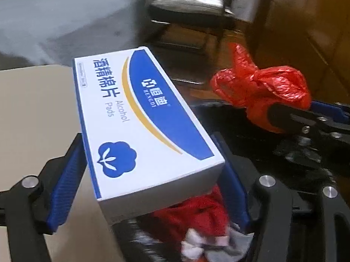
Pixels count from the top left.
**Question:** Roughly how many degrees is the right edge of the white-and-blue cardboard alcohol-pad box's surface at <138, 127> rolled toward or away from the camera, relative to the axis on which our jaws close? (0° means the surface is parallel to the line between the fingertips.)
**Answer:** Away by 1°

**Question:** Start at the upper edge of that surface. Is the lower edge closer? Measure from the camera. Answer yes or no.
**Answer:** Yes

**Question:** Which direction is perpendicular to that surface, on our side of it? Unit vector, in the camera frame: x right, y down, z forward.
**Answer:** x=0.11, y=-0.60, z=-0.79

